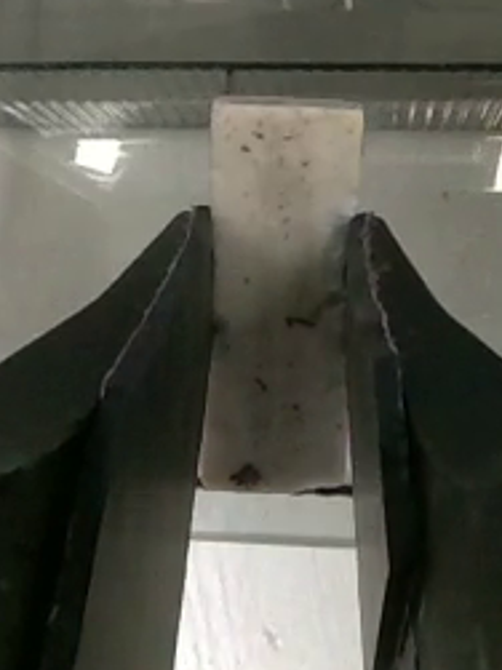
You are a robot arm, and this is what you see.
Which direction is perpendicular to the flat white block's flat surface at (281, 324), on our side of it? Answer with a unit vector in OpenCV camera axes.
x=-0.03, y=0.16, z=-0.99
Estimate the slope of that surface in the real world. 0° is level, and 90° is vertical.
16 deg
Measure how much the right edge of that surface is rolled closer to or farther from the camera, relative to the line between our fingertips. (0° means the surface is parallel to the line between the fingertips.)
2 deg farther
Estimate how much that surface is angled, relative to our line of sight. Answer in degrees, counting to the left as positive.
0
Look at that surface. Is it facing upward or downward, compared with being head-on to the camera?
down
